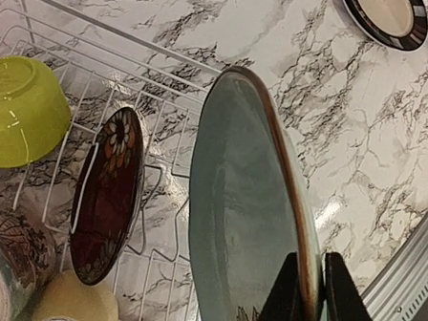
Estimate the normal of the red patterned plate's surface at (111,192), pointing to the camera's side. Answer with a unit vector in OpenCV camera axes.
(-0.68, -0.32, -0.66)
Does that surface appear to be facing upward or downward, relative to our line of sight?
Upward
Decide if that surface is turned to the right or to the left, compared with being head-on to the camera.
To the left
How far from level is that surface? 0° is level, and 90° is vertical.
61°
